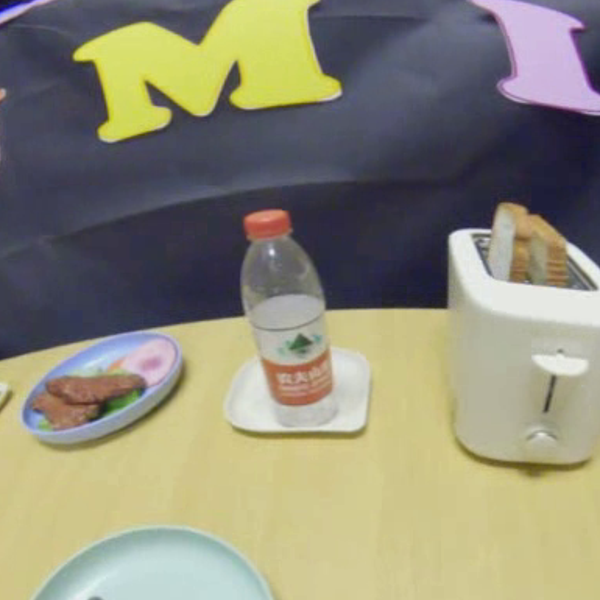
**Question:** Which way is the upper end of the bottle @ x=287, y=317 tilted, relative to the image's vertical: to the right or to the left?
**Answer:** to the left

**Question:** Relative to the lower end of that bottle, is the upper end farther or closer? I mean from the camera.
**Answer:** closer

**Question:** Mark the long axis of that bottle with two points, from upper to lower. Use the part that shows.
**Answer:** x=262, y=211 and x=311, y=426

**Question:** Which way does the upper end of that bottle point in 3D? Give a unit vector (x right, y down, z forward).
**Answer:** (-0.16, -0.92, -0.35)

